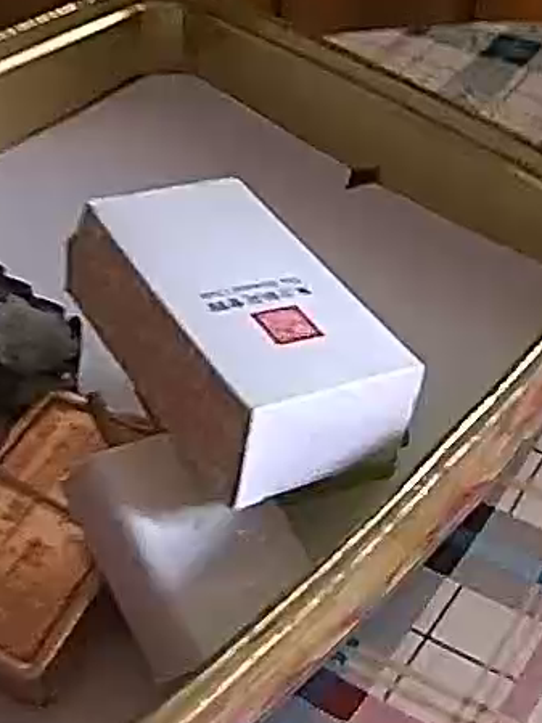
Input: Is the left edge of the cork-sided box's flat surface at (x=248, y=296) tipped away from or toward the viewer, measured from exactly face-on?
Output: Toward the viewer
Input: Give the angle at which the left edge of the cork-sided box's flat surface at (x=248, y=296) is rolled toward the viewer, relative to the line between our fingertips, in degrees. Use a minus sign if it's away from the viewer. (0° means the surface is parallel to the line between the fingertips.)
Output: 8
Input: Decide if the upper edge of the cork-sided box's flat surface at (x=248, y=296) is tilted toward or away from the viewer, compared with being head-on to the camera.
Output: Away from the viewer
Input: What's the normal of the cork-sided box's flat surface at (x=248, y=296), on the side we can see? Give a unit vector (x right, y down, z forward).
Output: x=0.13, y=-0.74, z=-0.66
